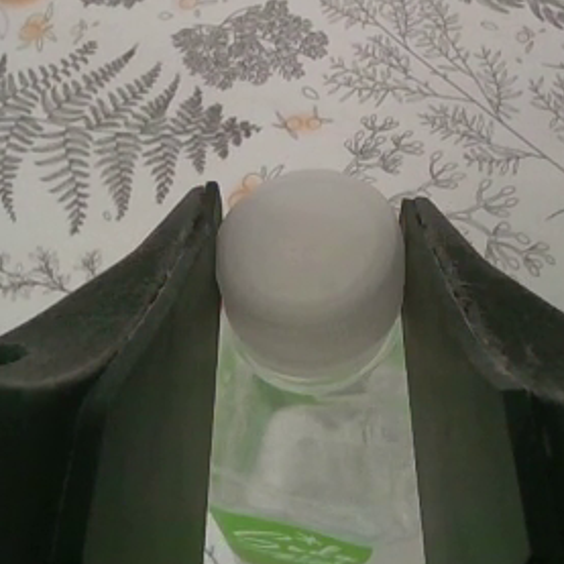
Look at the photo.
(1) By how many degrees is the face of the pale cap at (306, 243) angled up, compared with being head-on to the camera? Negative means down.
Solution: 37
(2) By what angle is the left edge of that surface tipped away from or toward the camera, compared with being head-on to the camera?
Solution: 8 degrees away
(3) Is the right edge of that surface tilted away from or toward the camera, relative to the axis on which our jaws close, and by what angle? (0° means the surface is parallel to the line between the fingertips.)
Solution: 5 degrees toward
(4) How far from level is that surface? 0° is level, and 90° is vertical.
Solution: 10 degrees
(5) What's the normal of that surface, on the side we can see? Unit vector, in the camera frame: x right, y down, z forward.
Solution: [-0.13, -0.56, -0.82]
